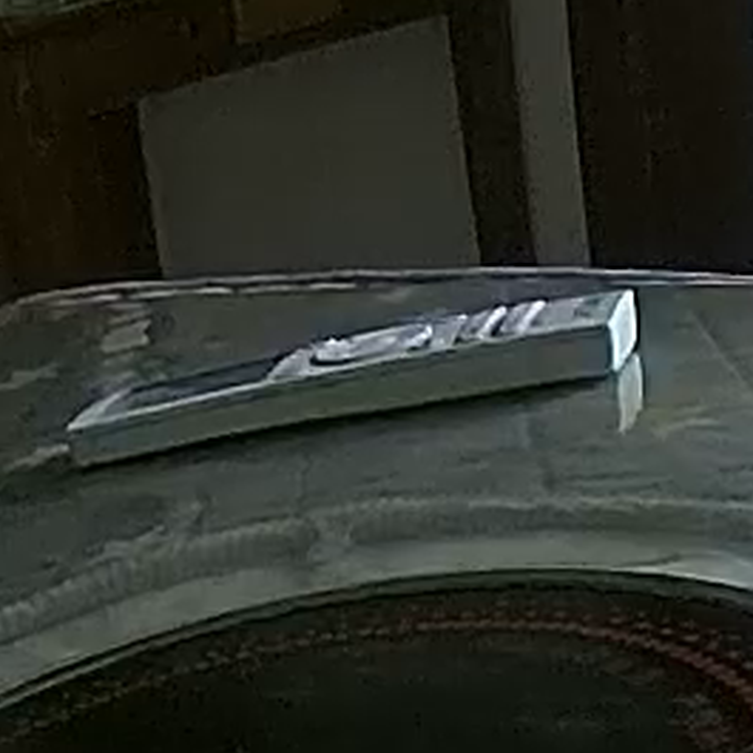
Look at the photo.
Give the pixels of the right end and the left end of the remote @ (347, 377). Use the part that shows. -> (635, 327) and (64, 439)
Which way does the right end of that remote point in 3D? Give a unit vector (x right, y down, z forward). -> [0.97, -0.15, -0.22]
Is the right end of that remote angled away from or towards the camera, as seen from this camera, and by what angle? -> 14 degrees towards the camera
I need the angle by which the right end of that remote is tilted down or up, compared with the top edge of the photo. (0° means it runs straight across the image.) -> 11 degrees up
